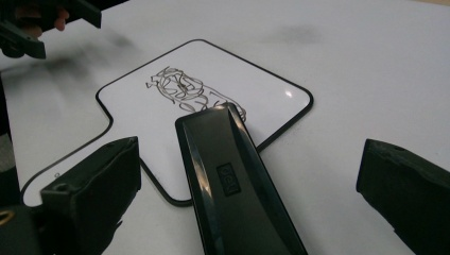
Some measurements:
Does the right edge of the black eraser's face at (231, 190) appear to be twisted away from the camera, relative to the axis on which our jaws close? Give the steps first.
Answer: Normal (right, down, forward): [-0.14, -0.63, -0.76]
Line between the fingertips: [1.00, 0.01, 0.01]
Result: Nope
